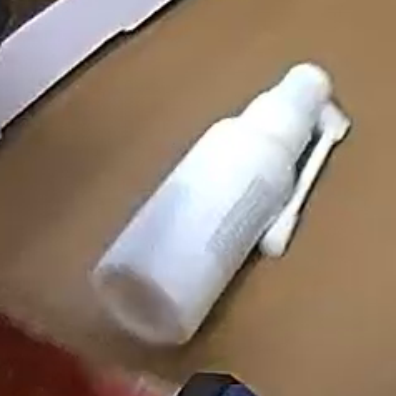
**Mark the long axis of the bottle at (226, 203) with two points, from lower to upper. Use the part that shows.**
(121, 326) and (335, 82)

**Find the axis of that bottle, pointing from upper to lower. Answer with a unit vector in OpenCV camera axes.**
(-0.53, 0.56, -0.64)

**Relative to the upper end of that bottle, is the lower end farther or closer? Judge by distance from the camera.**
closer

